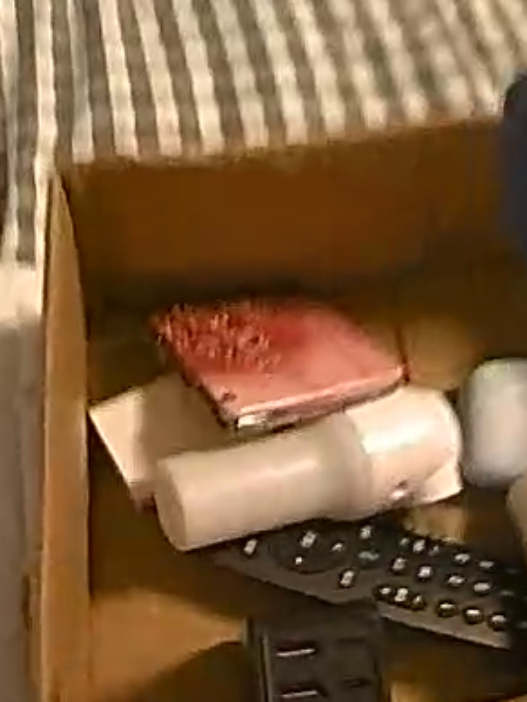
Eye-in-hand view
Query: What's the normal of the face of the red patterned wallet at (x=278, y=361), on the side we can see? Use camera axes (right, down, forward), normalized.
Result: x=0.11, y=-0.83, z=-0.54
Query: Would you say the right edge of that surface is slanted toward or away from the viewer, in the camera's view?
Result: away
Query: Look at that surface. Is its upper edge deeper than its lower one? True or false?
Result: true
